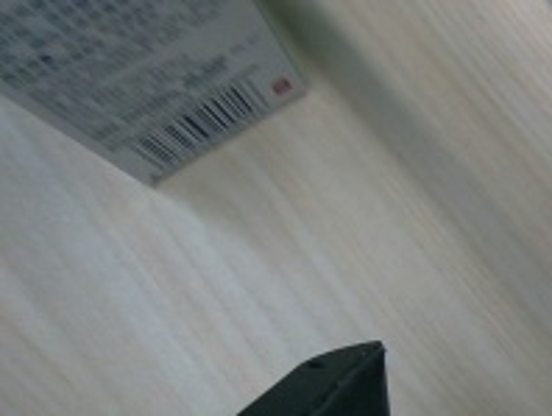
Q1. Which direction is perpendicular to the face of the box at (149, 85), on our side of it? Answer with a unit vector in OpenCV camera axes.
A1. (0.49, 0.75, -0.45)

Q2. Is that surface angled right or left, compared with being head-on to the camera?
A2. Right

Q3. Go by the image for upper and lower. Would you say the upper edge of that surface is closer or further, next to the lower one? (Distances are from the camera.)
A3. Closer

